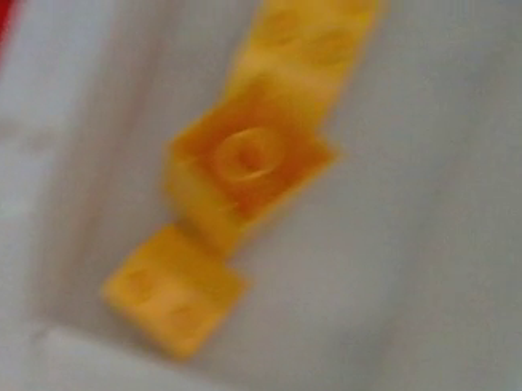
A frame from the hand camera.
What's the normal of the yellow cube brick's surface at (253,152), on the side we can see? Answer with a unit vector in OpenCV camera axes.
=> [0.20, -0.25, -0.95]
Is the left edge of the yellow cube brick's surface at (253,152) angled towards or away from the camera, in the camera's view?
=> Towards
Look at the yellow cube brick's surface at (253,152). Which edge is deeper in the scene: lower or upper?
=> Upper
